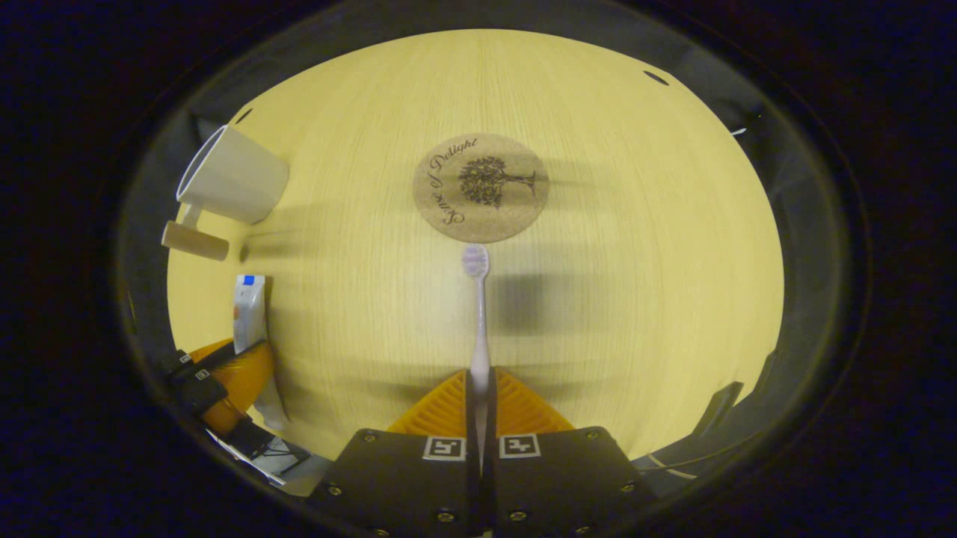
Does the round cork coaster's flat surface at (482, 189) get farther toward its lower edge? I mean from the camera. No.
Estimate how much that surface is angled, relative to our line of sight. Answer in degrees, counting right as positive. -5
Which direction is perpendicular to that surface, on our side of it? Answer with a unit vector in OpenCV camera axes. x=-0.09, y=-0.13, z=-0.99
